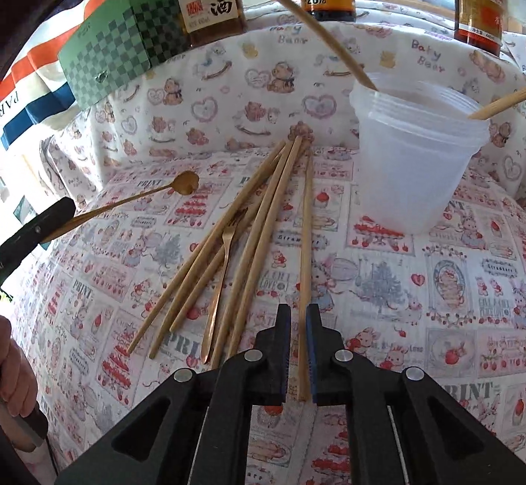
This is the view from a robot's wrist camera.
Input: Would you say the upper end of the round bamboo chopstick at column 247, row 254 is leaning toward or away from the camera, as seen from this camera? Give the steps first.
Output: Ends: upper column 290, row 143; lower column 213, row 368
Axis, lower to upper (right, down, forward): (0.27, -0.82, 0.50)
Result: Away from the camera
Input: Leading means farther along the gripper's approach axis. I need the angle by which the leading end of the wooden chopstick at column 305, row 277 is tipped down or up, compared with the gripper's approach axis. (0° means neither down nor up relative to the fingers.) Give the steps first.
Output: Ends: upper column 309, row 153; lower column 300, row 400
Axis, lower to upper (right, down, forward): (0.14, -0.81, 0.57)
Fingers: (0.15, -0.22, 0.96)
Result: 41° up
